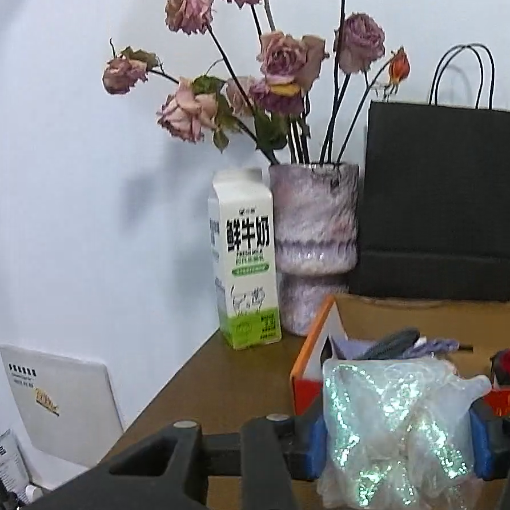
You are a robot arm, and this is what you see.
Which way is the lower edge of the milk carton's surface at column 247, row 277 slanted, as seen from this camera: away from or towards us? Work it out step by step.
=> Normal (right, down, forward): x=0.31, y=0.18, z=-0.93
Result: Away from us
